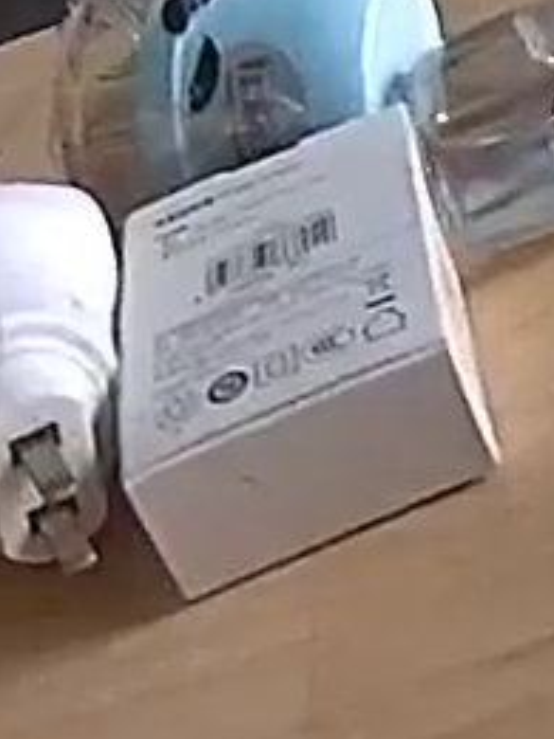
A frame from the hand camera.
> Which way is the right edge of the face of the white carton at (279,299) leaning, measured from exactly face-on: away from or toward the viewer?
Toward.
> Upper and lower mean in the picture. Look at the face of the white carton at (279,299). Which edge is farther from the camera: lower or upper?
Upper.
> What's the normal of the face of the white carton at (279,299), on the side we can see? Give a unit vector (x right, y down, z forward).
[-0.38, -0.75, -0.53]
